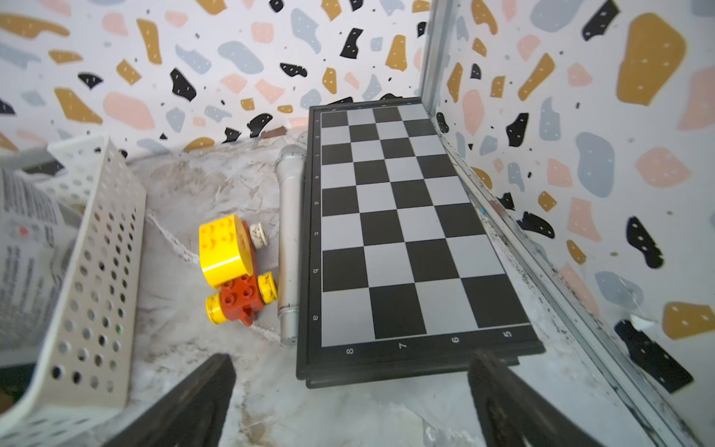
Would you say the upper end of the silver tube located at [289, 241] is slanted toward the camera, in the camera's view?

no

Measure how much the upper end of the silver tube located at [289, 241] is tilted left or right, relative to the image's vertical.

0°

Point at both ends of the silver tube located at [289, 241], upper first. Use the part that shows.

[290, 143] and [288, 344]

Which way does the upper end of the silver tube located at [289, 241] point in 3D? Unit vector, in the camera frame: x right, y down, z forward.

x=-0.15, y=-0.80, z=0.58

